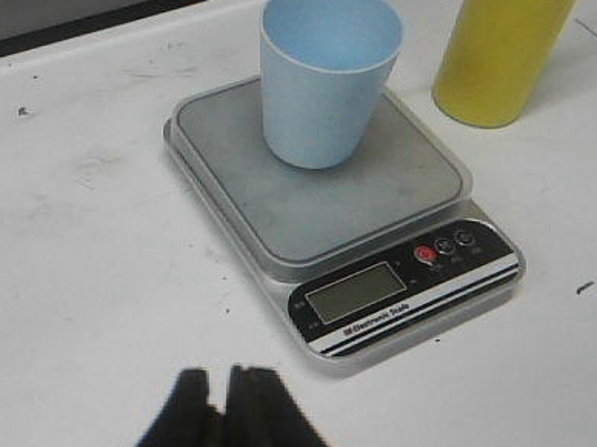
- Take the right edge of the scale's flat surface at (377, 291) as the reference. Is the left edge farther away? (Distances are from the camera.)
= nope
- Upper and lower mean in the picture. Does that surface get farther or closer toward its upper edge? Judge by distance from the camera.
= farther
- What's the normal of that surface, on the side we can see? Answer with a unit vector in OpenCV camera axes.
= [0.19, -0.56, -0.80]
